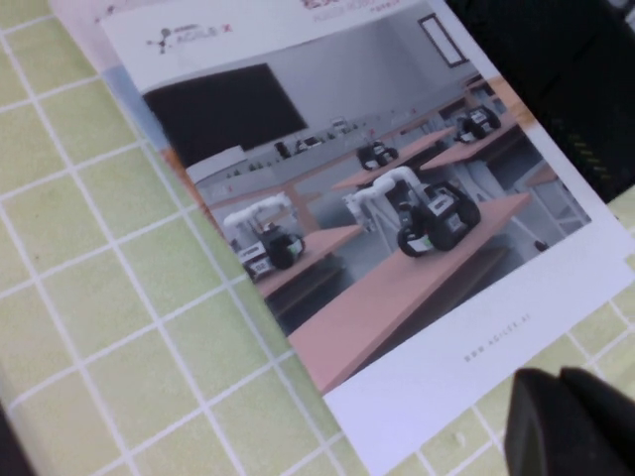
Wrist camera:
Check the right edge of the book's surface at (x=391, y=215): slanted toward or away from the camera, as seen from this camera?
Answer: Away.
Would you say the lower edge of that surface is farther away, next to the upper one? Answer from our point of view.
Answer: No.
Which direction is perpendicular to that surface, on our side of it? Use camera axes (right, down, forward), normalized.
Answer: [0.25, -0.39, -0.88]
